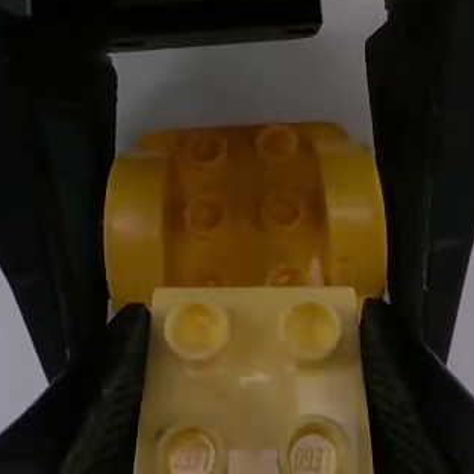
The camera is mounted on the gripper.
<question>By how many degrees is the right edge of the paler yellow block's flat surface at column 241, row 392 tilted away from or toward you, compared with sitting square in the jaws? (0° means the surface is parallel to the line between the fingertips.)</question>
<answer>Away from me by 1 degree</answer>
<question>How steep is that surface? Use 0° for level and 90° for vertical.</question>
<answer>2 degrees</answer>
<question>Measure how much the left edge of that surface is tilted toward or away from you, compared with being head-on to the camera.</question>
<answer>Away from me by 1 degree</answer>
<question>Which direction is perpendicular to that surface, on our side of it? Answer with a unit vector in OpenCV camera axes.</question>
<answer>x=-0.02, y=-0.33, z=-0.94</answer>
